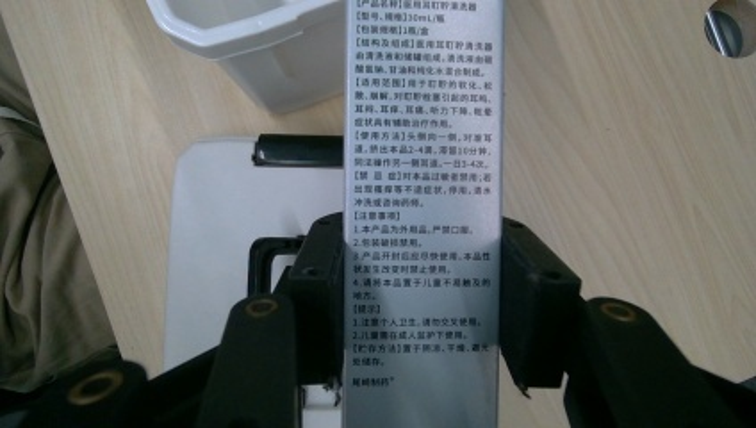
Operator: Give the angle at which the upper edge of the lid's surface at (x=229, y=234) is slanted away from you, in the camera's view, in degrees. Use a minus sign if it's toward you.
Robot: 0
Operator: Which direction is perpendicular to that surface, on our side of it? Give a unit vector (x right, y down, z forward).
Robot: x=0.06, y=-0.04, z=-1.00
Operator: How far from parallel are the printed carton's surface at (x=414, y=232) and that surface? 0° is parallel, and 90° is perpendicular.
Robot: 1 degree
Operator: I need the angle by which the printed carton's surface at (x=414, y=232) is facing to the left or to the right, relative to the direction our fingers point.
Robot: right by 3 degrees
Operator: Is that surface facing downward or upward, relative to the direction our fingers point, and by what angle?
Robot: up by 19 degrees
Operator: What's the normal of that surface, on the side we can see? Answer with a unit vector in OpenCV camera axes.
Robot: x=0.06, y=-0.03, z=-1.00
